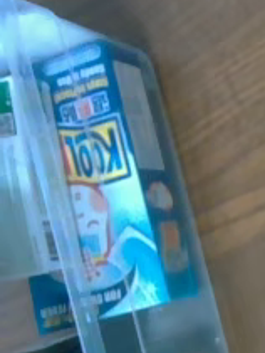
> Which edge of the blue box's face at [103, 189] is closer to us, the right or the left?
Right.
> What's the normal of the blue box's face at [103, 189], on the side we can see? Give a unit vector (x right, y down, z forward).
x=-0.68, y=-0.06, z=-0.73
